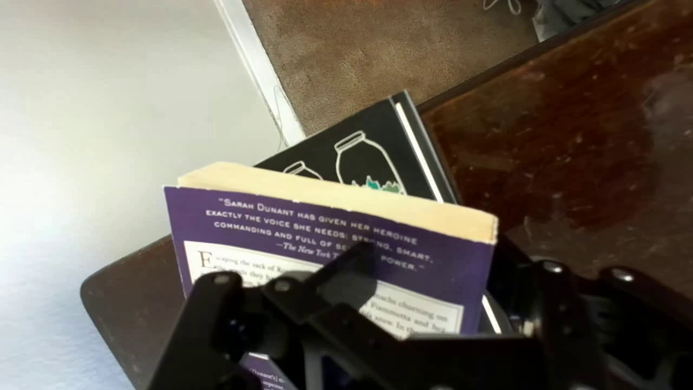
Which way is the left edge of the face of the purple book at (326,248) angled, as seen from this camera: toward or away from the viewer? away
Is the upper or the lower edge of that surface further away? lower
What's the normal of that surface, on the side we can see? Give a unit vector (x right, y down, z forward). [-0.34, 0.34, -0.88]
